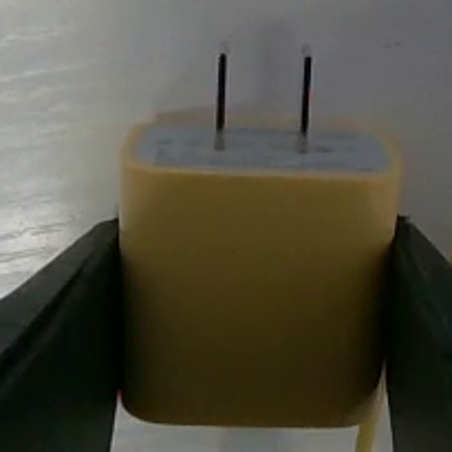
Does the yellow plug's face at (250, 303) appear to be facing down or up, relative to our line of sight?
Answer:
Down
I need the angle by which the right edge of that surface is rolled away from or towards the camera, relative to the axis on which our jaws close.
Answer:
2° away from the camera
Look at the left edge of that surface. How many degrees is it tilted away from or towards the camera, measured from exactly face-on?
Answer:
1° away from the camera
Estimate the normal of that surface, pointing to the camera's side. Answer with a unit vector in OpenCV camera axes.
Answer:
[-0.04, 0.31, -0.95]
